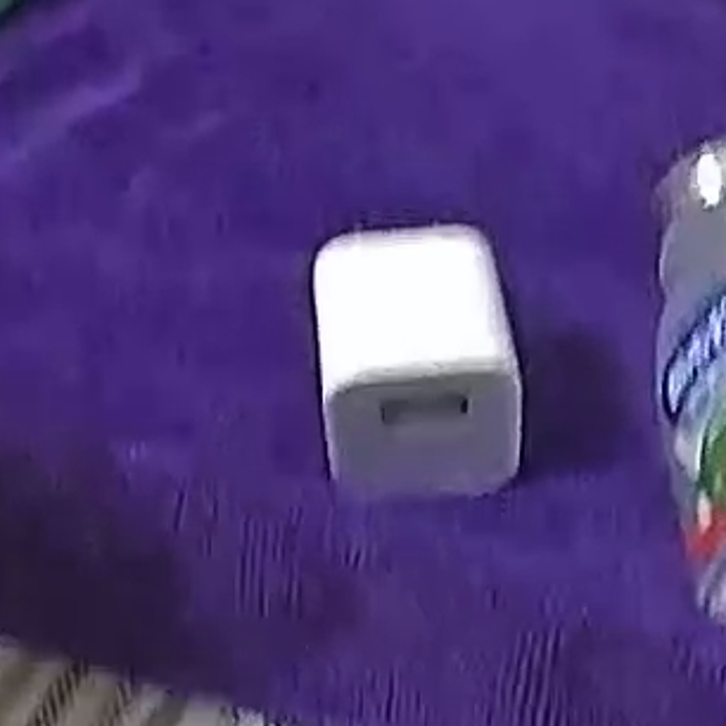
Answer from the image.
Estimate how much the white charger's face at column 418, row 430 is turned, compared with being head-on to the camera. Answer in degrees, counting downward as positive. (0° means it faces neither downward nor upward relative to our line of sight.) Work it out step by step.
Normal (right, down, forward): [0.06, 0.65, -0.76]
Result: 43
